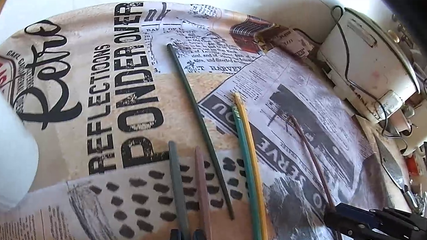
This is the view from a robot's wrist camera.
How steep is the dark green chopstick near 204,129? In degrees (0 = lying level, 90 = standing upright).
0 deg.
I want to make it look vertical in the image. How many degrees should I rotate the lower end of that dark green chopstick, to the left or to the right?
Turn it to the left by 20 deg.
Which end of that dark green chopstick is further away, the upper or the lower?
The upper end.
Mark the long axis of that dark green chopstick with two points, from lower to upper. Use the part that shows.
233,219 and 168,44
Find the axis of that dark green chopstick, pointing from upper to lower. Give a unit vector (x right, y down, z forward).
[0.31, 0.78, -0.54]
